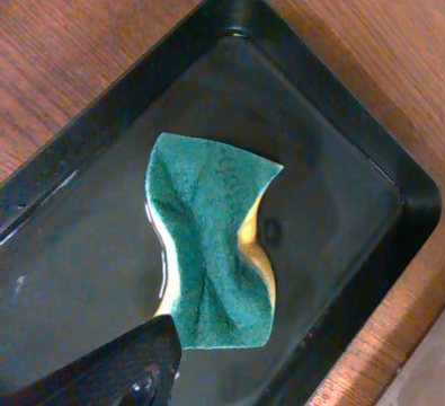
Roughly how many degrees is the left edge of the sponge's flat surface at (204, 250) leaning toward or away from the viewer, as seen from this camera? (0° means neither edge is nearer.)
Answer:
away by 4°
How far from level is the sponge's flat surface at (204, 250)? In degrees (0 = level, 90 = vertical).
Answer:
4°
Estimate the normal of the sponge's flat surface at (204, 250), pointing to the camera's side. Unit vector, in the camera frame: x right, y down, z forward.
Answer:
[-0.03, 0.04, -1.00]
